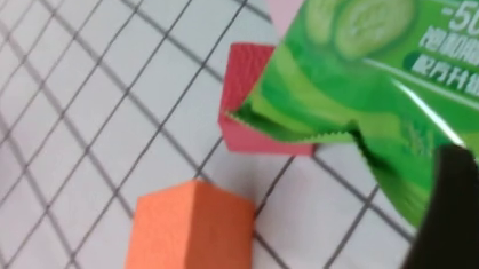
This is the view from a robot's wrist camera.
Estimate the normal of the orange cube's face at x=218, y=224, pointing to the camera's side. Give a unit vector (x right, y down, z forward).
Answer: x=0.71, y=-0.19, z=-0.68
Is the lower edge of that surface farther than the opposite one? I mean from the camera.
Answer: No.
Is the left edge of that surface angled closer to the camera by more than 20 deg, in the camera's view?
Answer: Yes.
